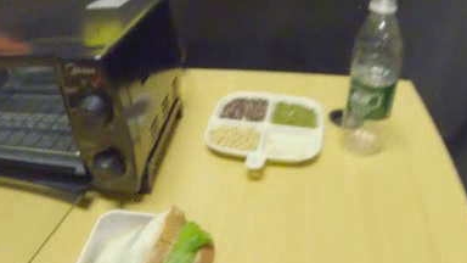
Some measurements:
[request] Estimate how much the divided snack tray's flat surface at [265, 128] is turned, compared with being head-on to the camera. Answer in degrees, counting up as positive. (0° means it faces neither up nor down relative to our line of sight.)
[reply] 55
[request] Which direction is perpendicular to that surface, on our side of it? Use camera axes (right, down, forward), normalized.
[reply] [0.03, -0.81, -0.59]
